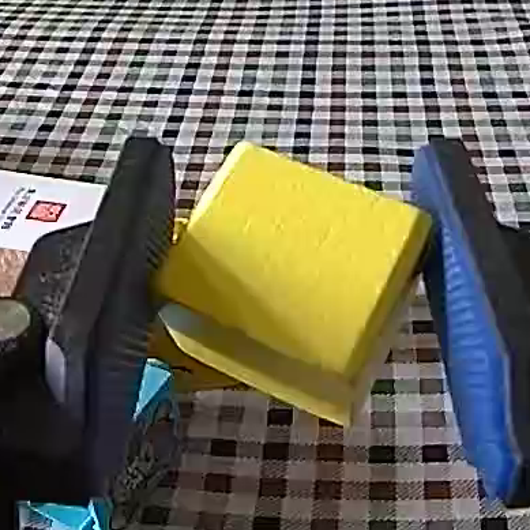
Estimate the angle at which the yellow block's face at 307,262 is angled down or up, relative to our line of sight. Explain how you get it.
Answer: Normal (right, down, forward): [-0.07, -0.31, -0.95]
Result: 18° up.
